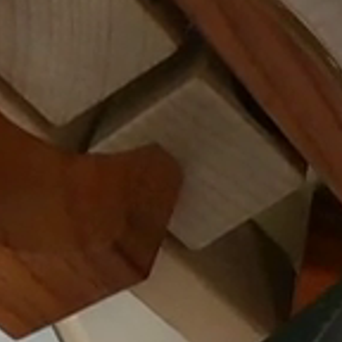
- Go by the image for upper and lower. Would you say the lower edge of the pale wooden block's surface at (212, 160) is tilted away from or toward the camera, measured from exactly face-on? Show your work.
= Normal (right, down, forward): [-0.18, 0.55, -0.81]
Result: Away
